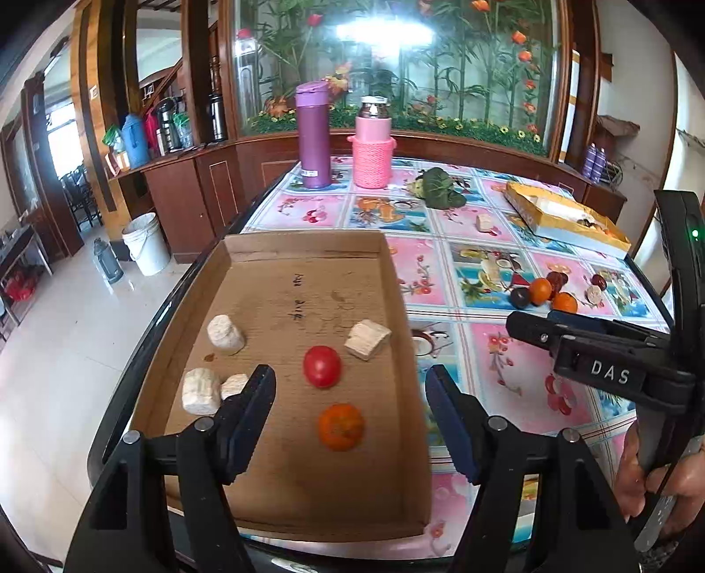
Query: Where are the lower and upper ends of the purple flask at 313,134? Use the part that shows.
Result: 318,188 and 309,81
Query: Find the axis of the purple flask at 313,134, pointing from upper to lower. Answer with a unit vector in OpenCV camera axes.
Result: x=0.03, y=0.75, z=0.66
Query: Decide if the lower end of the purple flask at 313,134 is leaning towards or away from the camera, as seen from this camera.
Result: away from the camera
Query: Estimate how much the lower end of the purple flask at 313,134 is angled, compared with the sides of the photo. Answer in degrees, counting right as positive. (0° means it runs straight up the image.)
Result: 5
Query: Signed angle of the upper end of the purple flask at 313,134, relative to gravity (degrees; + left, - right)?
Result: 2
